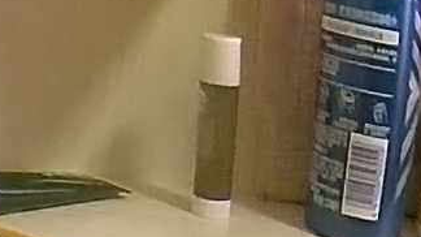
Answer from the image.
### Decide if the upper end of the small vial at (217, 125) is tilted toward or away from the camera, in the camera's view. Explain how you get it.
Ends: upper (221, 34); lower (211, 217)
Axis, lower to upper (right, down, forward): [0.09, -0.98, -0.19]
Result: Toward the camera

